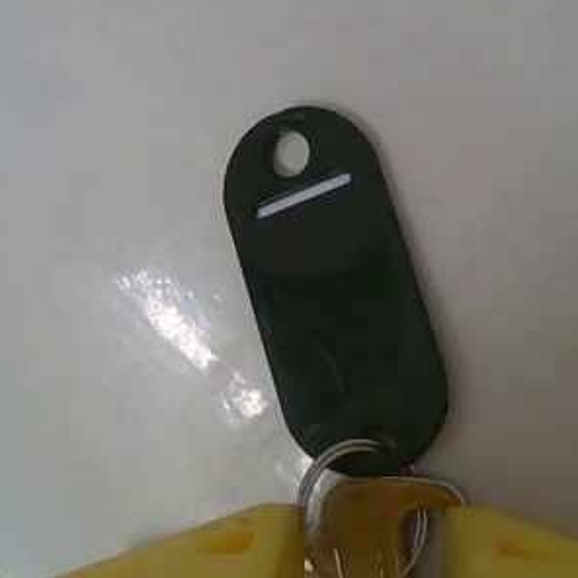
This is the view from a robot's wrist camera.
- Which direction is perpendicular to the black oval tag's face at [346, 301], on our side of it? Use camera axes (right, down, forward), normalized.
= [-0.41, 0.00, -0.91]
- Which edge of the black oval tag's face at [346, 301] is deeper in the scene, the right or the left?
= Left
